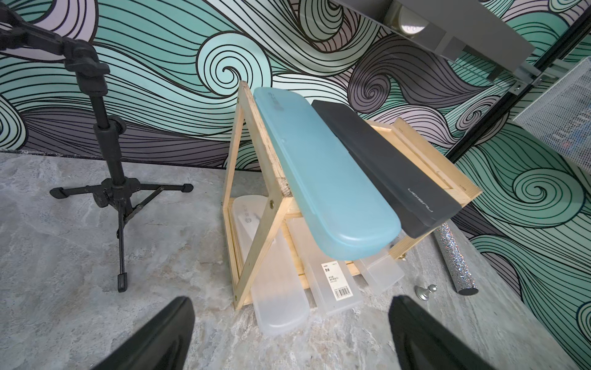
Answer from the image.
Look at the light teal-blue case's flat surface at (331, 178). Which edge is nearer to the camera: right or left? Left.
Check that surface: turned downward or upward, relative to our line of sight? Up.
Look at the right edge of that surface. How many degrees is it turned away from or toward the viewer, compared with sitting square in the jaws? Away by 17°.
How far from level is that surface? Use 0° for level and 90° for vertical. 3°.
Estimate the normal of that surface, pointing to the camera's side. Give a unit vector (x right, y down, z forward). x=0.30, y=-0.70, z=-0.65
